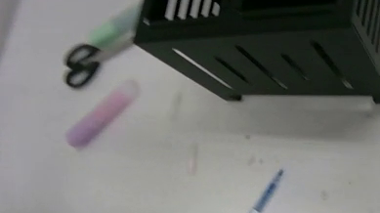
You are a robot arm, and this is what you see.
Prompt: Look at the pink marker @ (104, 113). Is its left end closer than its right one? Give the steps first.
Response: Ends: left (69, 144); right (137, 83)
Axis, right to left (right, down, forward): [-0.72, 0.63, 0.27]
Result: no

